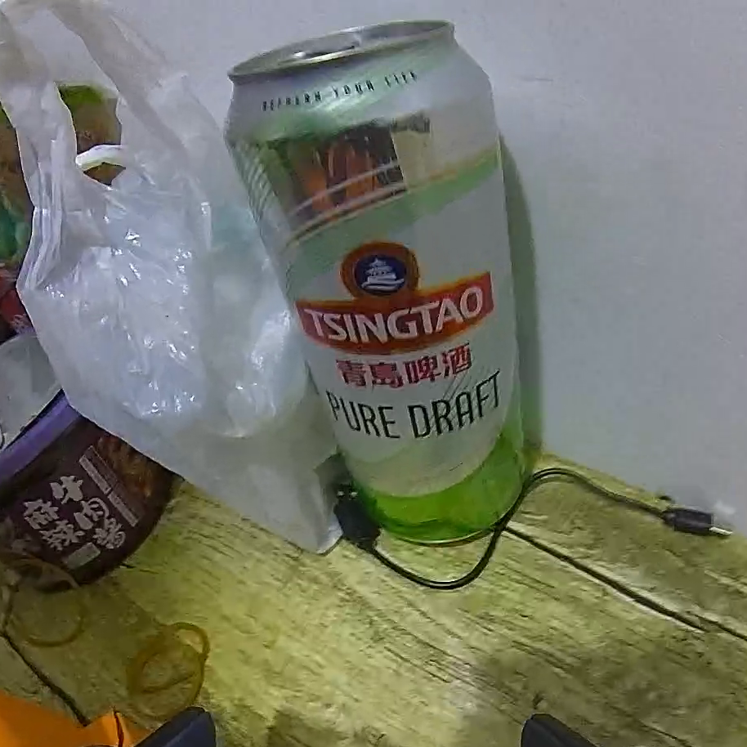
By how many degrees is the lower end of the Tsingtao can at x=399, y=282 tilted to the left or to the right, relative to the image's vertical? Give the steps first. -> Ends: lower x=451, y=541; upper x=335, y=32
Result: right by 13°
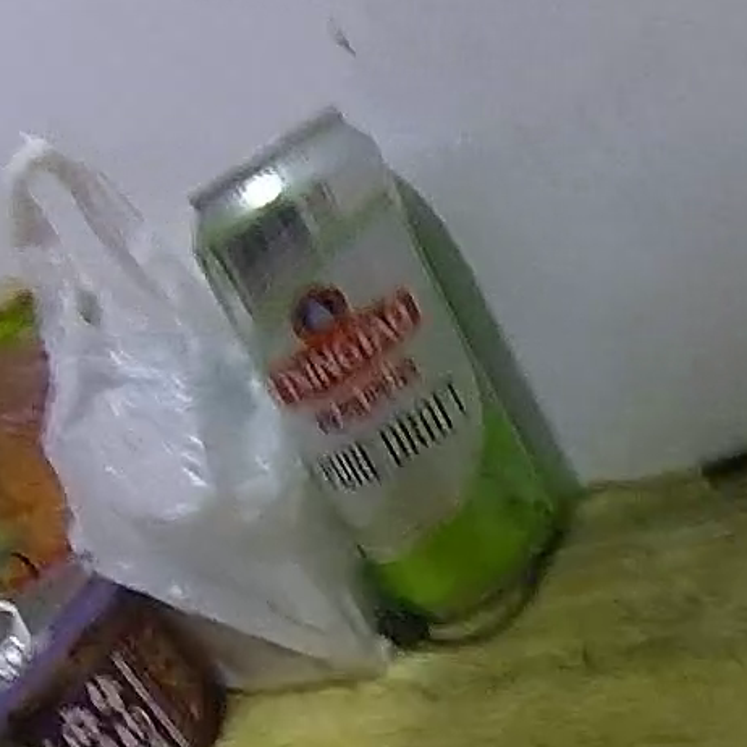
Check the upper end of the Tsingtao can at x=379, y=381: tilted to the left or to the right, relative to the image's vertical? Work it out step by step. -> Ends: upper x=272, y=141; lower x=502, y=616
Result: left
